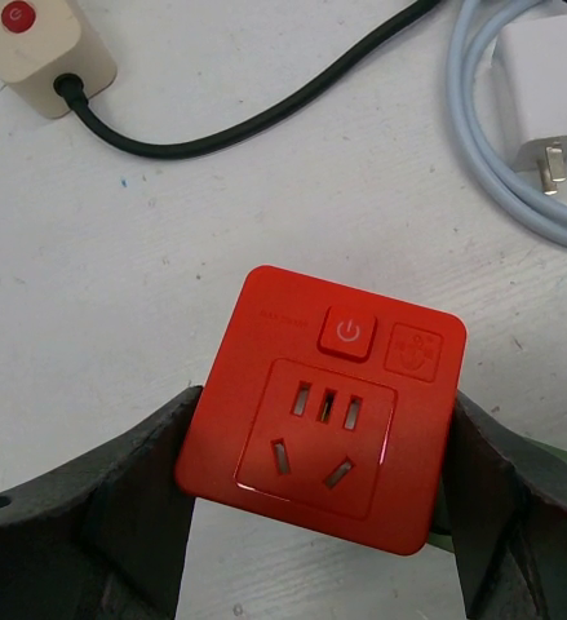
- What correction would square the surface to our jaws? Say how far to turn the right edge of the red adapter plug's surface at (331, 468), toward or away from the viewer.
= 0°
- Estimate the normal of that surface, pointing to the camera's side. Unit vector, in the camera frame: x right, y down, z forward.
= [-0.11, -0.33, -0.94]
